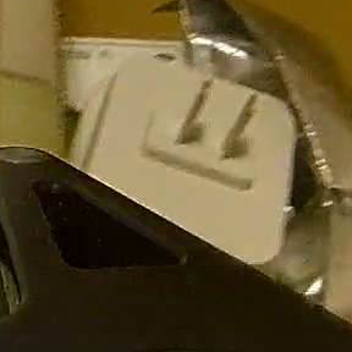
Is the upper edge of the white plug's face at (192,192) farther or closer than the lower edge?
Farther
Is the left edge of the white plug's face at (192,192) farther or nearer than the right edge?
Nearer
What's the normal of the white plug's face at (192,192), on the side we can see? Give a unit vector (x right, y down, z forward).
(0.34, -0.56, -0.75)
